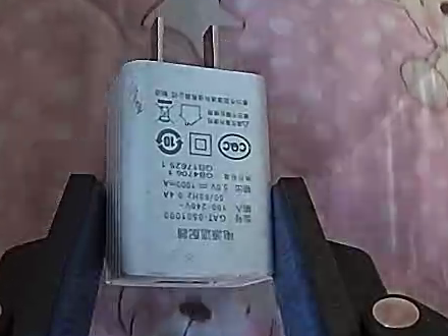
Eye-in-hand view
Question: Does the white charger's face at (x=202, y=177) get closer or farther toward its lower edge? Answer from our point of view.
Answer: closer

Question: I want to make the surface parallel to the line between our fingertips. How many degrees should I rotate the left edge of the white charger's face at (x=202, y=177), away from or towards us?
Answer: turn it away from us by 13 degrees

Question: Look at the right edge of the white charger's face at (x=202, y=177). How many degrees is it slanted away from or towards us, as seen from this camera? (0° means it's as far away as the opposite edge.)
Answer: away by 16 degrees

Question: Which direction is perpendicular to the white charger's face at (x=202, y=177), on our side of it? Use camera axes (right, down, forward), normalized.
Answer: x=0.30, y=-0.23, z=-0.93

